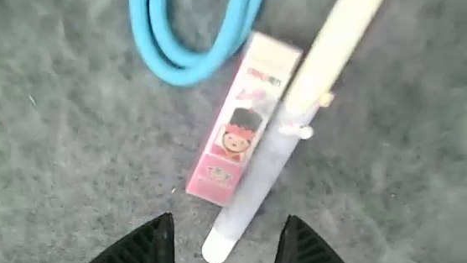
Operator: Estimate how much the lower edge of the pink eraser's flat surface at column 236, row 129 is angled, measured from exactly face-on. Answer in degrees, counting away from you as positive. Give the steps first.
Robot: Normal (right, down, forward): (0.05, 0.28, -0.96)
Result: 16
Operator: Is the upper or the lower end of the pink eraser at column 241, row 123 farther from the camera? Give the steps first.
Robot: Ends: upper column 280, row 40; lower column 205, row 201
Axis, lower to upper (right, down, forward): (0.41, -0.88, -0.23)
Result: The lower end
